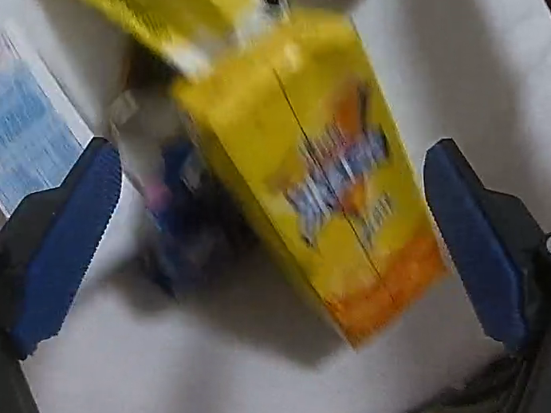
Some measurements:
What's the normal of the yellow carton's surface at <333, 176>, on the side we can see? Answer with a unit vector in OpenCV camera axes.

x=0.47, y=0.31, z=-0.83

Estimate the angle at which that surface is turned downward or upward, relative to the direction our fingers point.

up by 17°

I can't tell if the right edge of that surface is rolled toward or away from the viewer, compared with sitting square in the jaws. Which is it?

away

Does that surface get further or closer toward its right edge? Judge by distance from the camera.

further

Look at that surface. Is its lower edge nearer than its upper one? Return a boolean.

false

